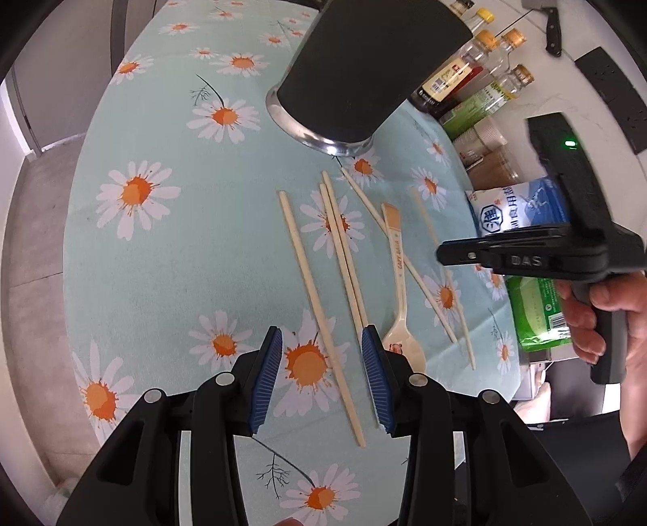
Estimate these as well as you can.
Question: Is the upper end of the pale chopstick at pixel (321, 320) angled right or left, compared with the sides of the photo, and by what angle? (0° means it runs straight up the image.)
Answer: 18° left

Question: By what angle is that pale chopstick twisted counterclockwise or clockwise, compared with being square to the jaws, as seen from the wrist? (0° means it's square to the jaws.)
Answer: 19° counterclockwise

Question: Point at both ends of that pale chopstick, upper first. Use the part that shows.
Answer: (281, 190) and (363, 447)

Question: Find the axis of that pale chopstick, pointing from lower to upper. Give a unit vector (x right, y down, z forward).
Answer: (-0.30, -0.94, 0.16)

